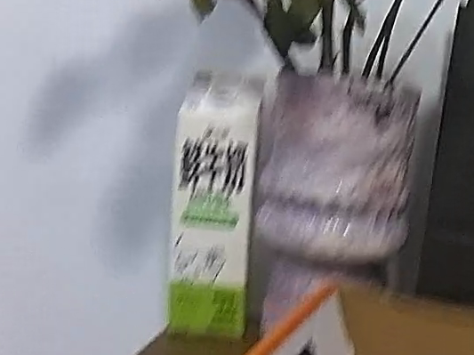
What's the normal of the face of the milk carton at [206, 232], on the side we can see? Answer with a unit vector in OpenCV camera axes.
[-0.13, 0.13, -0.98]
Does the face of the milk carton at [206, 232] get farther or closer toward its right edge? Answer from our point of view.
Closer
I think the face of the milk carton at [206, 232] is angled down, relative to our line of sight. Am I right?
Yes
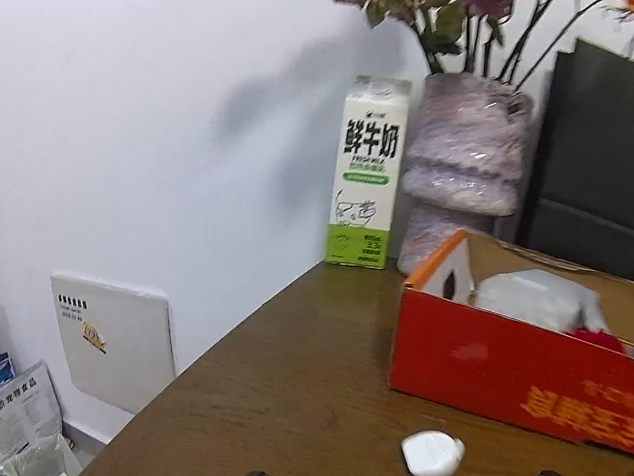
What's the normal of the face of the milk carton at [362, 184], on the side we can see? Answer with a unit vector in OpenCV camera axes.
[-0.18, 0.22, -0.96]
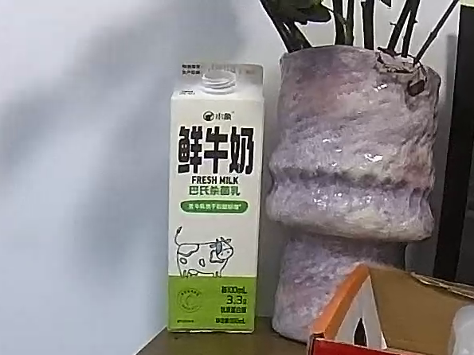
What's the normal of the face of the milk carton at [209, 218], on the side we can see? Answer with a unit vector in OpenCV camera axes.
[0.01, 0.00, -1.00]
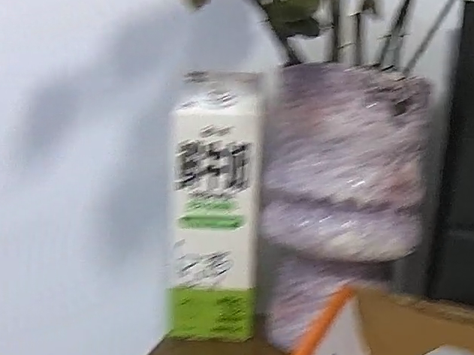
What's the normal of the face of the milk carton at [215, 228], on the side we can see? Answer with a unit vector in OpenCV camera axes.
[-0.08, 0.12, -0.99]
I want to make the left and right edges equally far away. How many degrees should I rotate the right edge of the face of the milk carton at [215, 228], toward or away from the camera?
Turn it 7° away from the camera
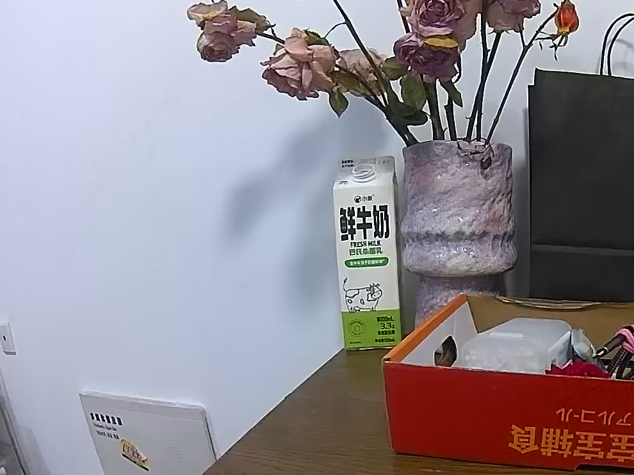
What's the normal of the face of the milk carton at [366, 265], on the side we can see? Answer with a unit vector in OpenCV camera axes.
[-0.25, 0.07, -0.97]
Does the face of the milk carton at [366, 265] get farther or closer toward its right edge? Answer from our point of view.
Closer
